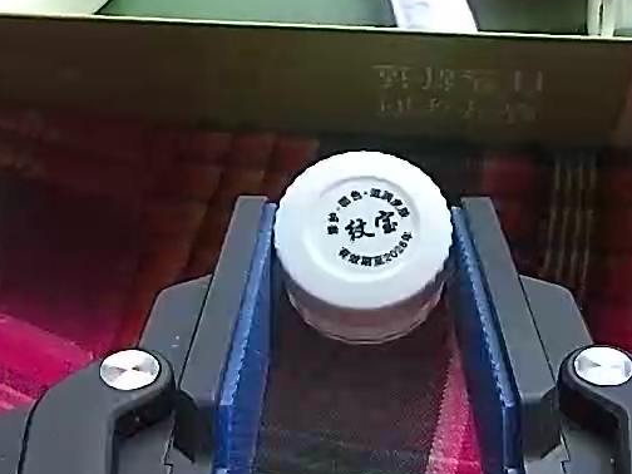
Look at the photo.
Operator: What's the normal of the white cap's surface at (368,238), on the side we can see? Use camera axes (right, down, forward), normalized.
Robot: x=-0.08, y=-0.43, z=-0.90
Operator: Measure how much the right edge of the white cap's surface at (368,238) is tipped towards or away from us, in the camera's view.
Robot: 2° towards
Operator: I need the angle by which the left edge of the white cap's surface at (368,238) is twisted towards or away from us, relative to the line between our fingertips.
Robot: 3° away
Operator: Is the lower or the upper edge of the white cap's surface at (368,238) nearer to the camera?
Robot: Lower
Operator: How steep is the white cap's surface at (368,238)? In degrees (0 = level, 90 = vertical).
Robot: 5°
